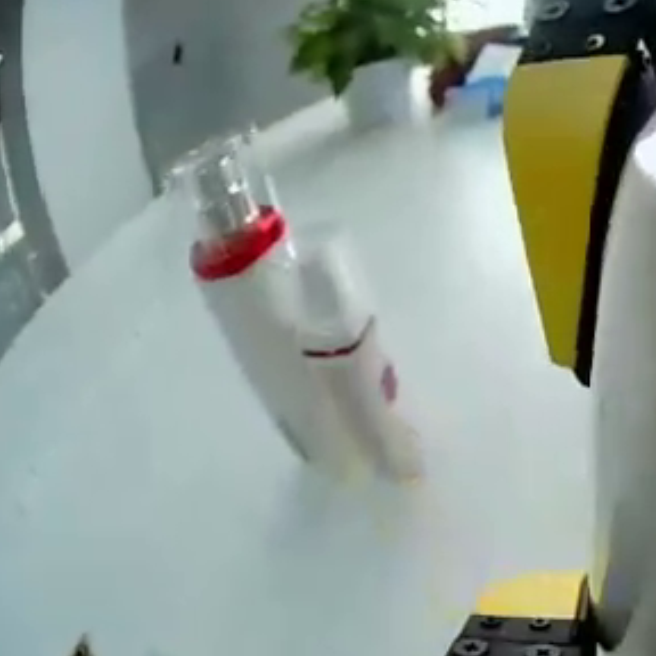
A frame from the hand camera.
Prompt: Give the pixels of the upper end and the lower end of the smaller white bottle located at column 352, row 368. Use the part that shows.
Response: column 312, row 248 and column 403, row 484

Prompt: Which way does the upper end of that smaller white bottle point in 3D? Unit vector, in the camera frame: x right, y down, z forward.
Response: [-0.33, -0.83, -0.46]

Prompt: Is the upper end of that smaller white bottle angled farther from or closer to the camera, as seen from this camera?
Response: Closer to the camera

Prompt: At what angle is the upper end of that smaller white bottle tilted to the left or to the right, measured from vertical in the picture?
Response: 21 deg to the left

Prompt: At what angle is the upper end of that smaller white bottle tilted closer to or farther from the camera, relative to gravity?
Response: 4 deg farther from the camera

